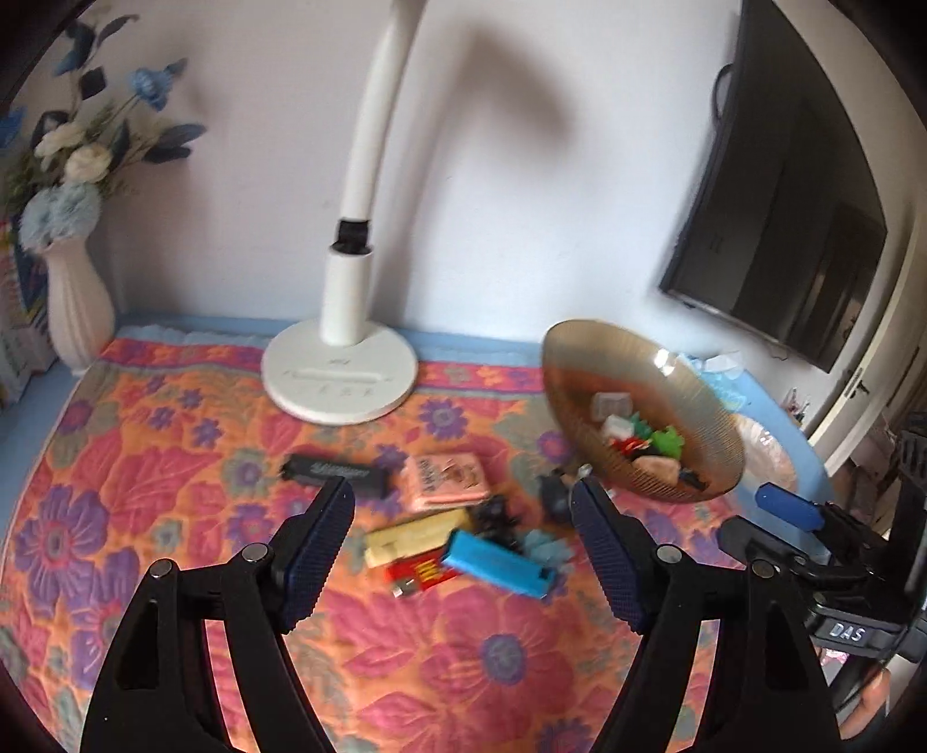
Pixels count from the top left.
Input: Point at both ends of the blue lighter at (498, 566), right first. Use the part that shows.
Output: (551, 588) and (446, 543)
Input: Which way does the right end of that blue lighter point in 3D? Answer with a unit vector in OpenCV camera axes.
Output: [0.87, 0.49, 0.02]
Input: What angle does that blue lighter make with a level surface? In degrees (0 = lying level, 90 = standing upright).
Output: 10°
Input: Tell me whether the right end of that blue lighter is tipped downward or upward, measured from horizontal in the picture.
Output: down
